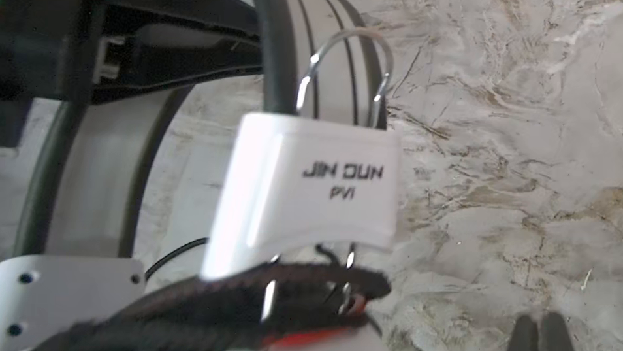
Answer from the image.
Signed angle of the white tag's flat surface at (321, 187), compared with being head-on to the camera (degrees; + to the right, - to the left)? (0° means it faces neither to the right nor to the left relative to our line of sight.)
29
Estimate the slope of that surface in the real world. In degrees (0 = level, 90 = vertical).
60°
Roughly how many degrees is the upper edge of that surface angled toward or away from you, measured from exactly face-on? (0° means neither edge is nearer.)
3° toward
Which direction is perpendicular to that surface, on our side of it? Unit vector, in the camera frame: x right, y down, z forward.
x=0.47, y=0.03, z=-0.88
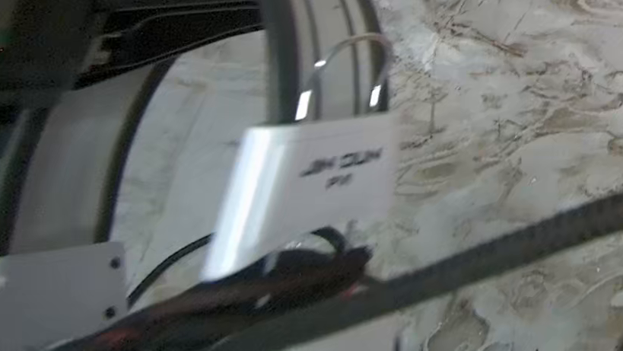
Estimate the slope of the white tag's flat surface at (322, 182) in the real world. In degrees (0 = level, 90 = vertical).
72°
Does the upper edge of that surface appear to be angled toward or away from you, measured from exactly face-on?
toward
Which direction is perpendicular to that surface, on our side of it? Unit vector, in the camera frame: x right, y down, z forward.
x=0.47, y=0.30, z=-0.83
